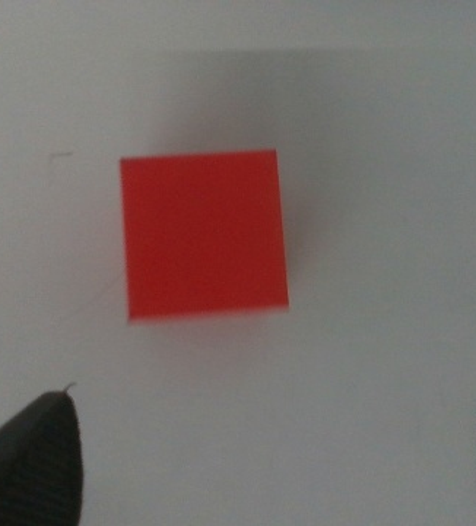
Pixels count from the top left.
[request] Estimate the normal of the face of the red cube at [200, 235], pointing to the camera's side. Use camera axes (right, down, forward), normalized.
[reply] [0.12, -0.05, -0.99]
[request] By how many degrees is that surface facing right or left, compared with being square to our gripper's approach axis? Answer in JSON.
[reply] {"direction": "right", "degrees": 10}
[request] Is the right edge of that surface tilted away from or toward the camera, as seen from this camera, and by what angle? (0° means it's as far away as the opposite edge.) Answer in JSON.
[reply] {"direction": "away", "degrees": 4}
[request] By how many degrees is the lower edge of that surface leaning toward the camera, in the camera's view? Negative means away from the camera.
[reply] 5
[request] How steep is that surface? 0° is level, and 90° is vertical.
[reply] 4°
